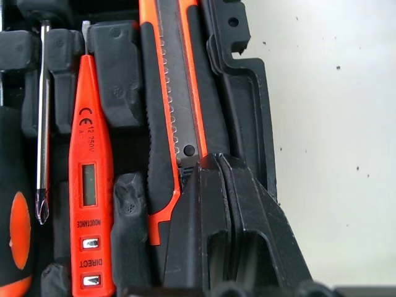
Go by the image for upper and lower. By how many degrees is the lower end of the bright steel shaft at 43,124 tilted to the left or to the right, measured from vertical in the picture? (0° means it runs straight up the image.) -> To the left by 1°
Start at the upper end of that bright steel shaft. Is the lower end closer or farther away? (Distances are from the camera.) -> Closer
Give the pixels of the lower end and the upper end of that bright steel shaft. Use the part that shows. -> 42,224 and 45,20
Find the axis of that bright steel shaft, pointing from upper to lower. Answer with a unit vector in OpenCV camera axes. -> x=0.06, y=0.99, z=-0.11
